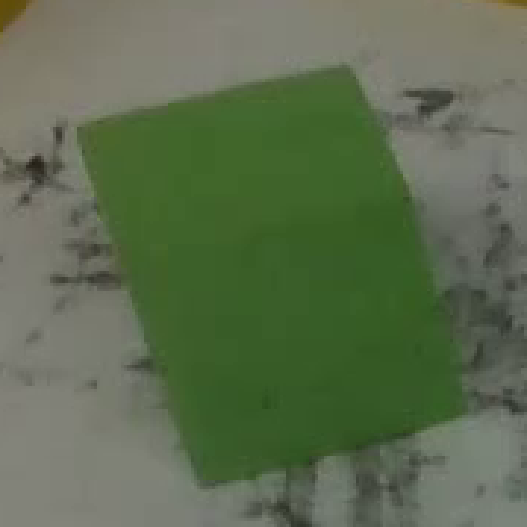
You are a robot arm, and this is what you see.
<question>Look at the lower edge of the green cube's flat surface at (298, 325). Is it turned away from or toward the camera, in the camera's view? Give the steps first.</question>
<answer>Normal (right, down, forward): (0.10, 0.50, -0.86)
Result: Away</answer>
